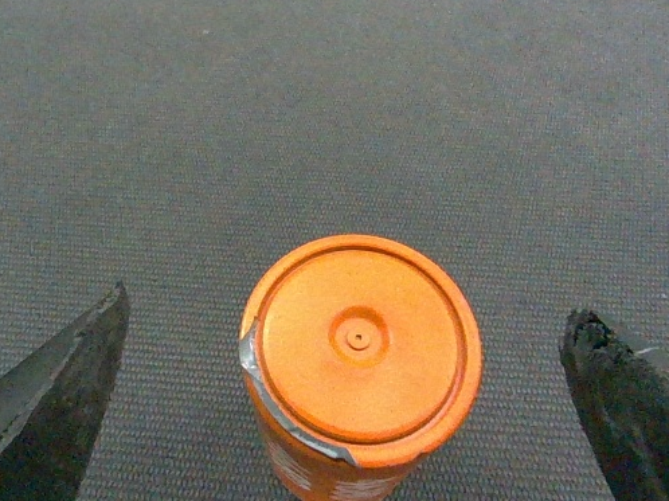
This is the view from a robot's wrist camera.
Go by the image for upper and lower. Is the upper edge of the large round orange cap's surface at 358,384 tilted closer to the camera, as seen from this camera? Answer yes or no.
no
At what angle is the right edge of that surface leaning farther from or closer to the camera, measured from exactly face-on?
7° farther
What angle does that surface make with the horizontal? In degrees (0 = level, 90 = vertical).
5°
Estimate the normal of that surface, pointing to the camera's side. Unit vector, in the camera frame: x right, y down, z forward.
[0.08, -0.49, -0.87]
